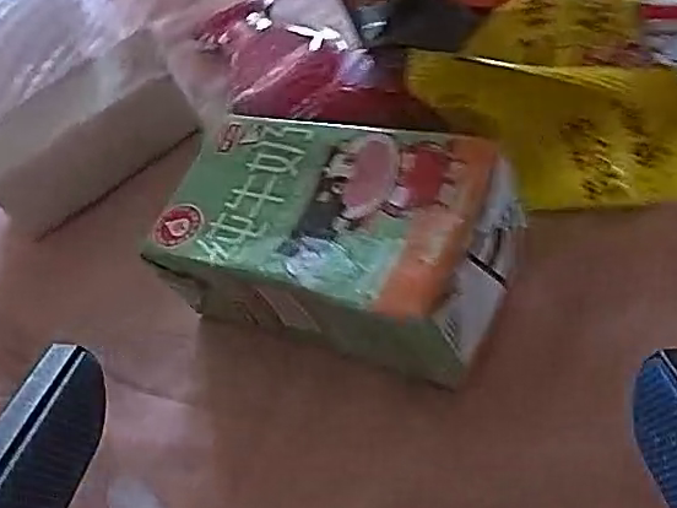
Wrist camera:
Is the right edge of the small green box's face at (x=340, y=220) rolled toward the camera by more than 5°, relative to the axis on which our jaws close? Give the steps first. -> Normal (right, down, forward): (-0.41, -0.54, -0.73)
Line between the fingertips: (1.00, 0.00, -0.03)
Result: yes
